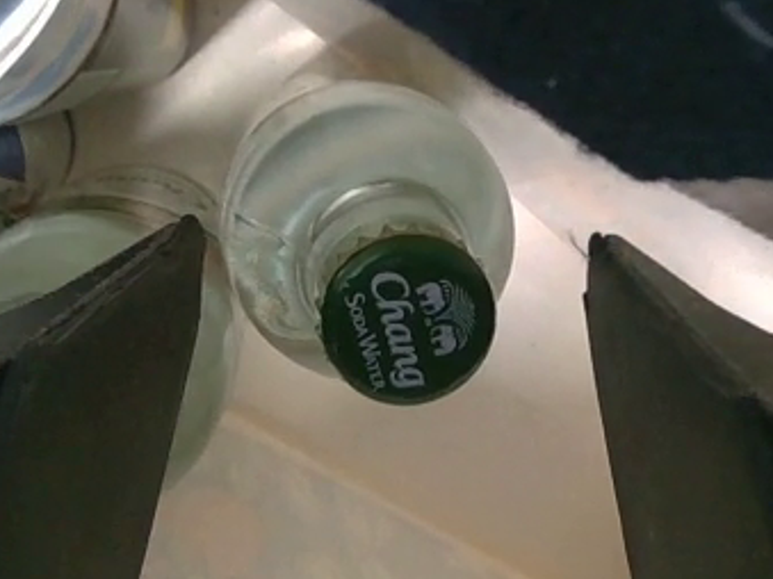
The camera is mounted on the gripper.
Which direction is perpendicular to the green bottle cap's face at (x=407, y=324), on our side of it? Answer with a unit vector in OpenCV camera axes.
[0.12, 0.31, -0.94]
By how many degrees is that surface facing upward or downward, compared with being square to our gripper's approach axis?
Up by 42 degrees.
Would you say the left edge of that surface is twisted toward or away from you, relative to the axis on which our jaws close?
Toward.
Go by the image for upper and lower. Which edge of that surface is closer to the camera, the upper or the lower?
Upper.
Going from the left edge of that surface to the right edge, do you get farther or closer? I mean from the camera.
Farther.
